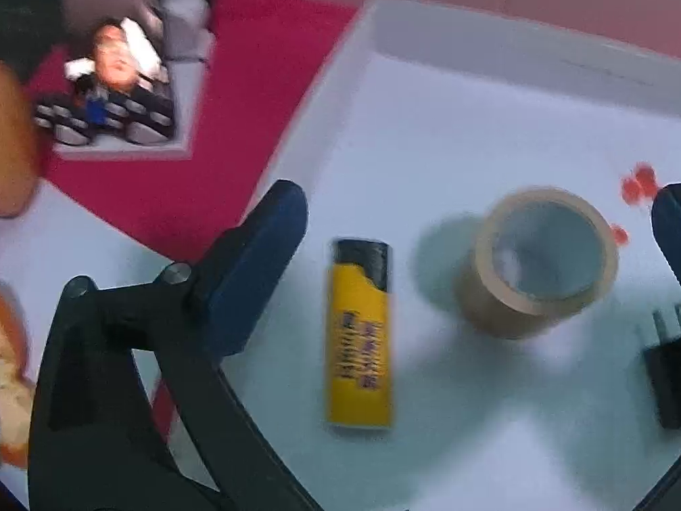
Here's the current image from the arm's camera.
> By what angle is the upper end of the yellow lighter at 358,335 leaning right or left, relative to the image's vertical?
Left by 1 degree
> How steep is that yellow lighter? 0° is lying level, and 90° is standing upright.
1 degree
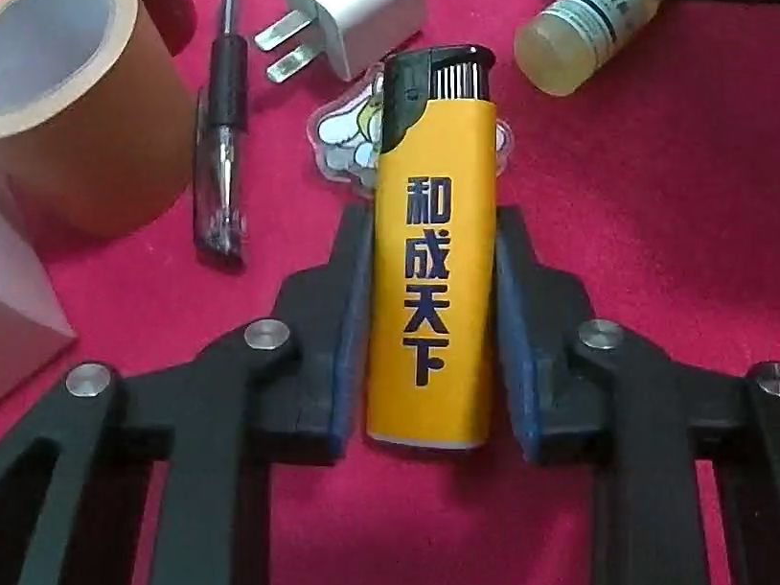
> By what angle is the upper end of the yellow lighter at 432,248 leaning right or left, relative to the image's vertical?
Right by 2 degrees
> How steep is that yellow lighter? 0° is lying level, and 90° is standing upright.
14 degrees
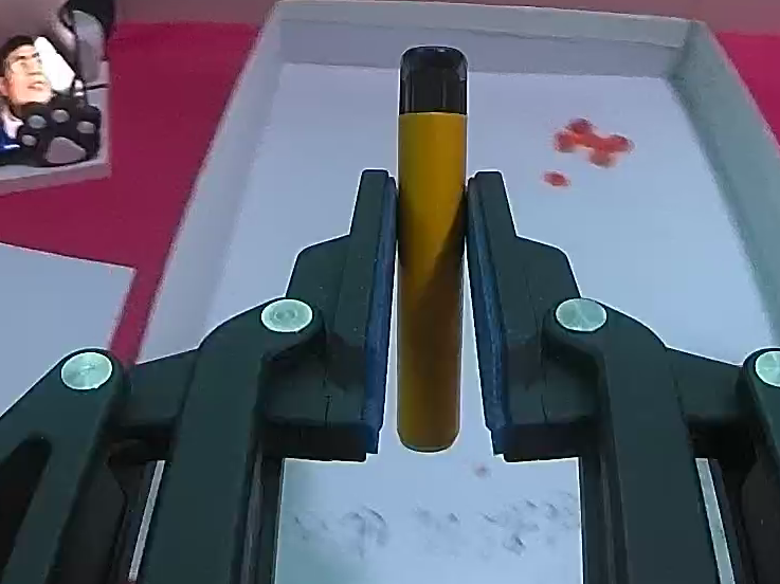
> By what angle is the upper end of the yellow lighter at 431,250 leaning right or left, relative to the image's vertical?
Right by 1 degree
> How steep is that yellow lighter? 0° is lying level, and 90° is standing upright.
50 degrees
